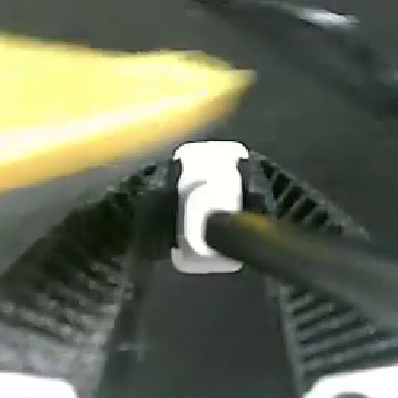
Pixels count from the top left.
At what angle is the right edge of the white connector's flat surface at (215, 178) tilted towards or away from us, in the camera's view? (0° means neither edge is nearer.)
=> 4° away
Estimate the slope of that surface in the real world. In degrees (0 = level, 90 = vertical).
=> 22°
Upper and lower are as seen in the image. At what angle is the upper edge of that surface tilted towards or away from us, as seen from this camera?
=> 38° away
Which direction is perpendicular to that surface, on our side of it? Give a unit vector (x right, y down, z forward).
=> (0.03, -0.59, -0.81)
